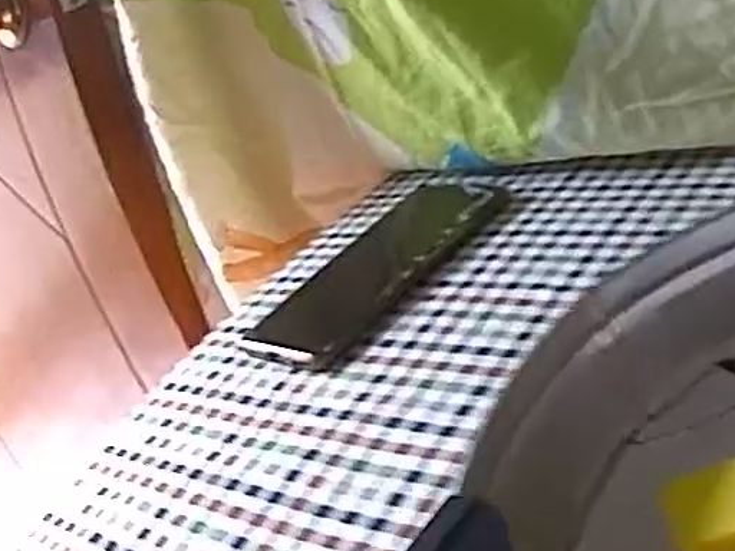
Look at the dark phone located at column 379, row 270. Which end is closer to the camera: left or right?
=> The left end.
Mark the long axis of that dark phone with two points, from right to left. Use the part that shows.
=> column 495, row 171 and column 269, row 373
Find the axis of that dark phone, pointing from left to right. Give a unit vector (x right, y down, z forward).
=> x=0.66, y=-0.56, z=0.51
